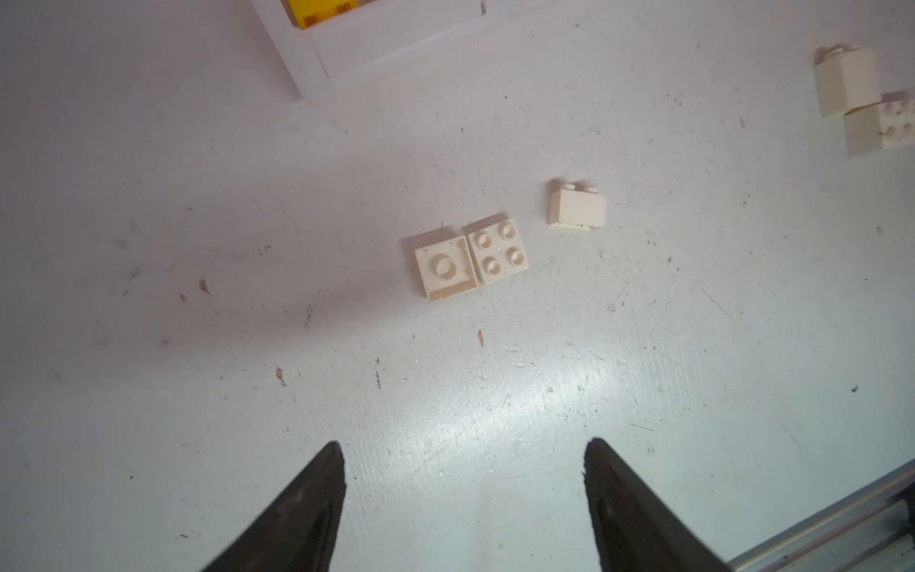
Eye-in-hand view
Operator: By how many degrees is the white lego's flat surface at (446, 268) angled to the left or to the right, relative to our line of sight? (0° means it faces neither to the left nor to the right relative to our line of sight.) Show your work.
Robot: Normal (right, down, forward): [0.20, 0.08, -0.98]
Result: Right by 10 degrees.
